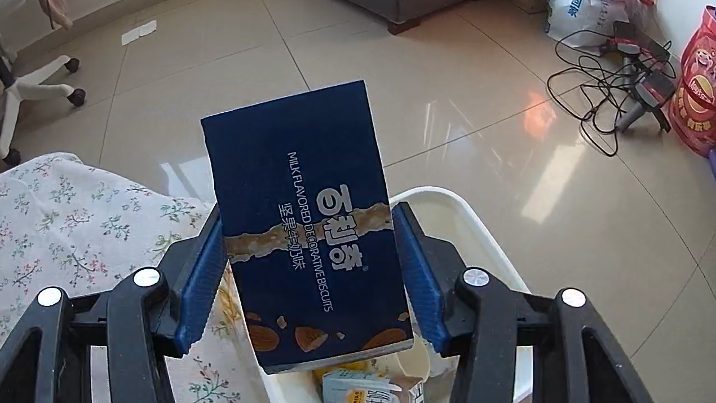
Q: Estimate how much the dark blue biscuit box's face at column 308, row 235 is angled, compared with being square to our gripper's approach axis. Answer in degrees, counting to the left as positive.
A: 2
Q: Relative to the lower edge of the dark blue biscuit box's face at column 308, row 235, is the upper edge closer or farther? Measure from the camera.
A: Closer
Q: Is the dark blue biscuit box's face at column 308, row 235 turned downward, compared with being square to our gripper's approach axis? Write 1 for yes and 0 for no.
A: 0
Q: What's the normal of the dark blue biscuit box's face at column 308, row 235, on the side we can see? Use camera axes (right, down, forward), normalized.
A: (0.10, 0.08, -0.99)
